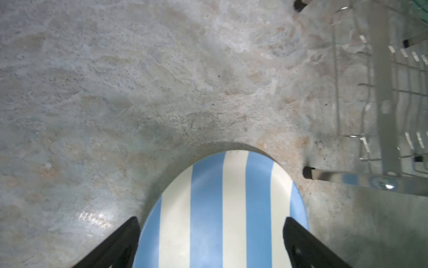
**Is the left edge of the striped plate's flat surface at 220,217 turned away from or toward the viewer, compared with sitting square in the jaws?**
Toward.

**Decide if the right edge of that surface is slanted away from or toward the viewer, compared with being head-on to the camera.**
Away.

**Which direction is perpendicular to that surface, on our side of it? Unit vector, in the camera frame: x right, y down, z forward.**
(0.33, -0.05, -0.94)

